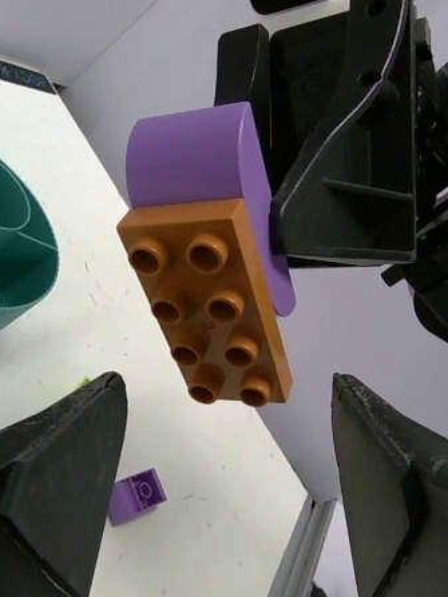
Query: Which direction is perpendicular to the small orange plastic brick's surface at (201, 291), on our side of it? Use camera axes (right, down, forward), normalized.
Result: (-0.23, 0.60, -0.77)
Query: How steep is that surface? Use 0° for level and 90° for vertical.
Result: 80 degrees
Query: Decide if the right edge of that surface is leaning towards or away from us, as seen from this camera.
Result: Towards us
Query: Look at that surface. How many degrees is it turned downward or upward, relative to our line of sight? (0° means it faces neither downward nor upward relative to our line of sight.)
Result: Downward by 38 degrees
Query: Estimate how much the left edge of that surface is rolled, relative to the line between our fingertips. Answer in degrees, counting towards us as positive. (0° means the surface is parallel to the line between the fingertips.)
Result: -11
